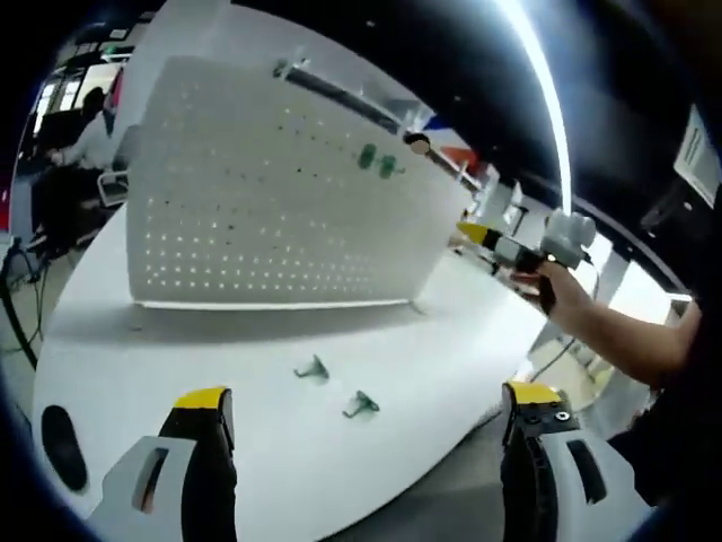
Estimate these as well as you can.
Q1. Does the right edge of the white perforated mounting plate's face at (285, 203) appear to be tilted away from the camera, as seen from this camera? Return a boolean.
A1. True

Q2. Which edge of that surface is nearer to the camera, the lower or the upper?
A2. The upper edge

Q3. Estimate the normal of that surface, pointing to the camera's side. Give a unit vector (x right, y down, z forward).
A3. (0.54, 0.53, -0.65)

